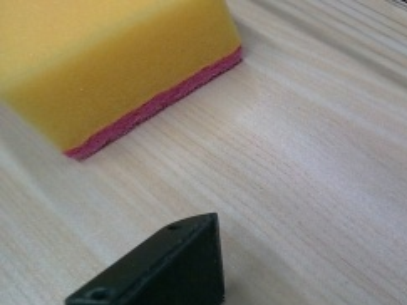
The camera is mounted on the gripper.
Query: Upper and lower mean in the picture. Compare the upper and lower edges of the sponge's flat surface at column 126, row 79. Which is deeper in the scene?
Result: The lower edge.
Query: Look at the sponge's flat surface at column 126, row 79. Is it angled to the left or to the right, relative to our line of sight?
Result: To the right.
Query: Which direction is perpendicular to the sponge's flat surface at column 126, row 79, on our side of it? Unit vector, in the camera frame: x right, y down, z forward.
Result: [0.49, 0.51, -0.71]
